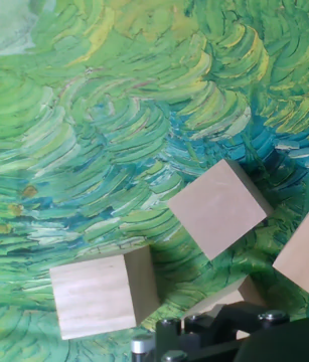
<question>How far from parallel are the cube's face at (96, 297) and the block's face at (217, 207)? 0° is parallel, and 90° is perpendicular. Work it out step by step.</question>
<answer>Normal (right, down, forward): x=-0.35, y=0.01, z=-0.94
Other normal: x=-0.34, y=0.03, z=-0.94
Result: 1°.</answer>
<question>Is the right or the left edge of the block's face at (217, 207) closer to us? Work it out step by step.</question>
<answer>Normal (right, down, forward): x=-0.34, y=0.03, z=-0.94
Result: Right.</answer>
